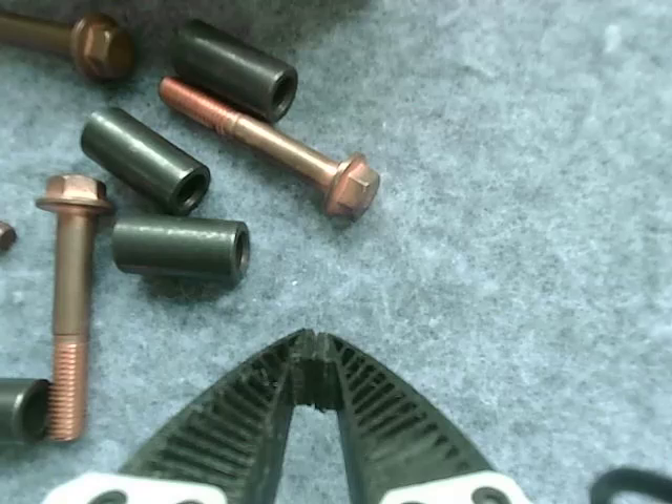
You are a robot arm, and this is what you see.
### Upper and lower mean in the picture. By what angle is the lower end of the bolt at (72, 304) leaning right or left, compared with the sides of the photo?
Left by 2°

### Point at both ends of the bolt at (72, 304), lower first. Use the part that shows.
(67, 440) and (77, 175)

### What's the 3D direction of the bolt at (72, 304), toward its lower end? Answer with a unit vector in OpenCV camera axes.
[0.00, 1.00, -0.07]

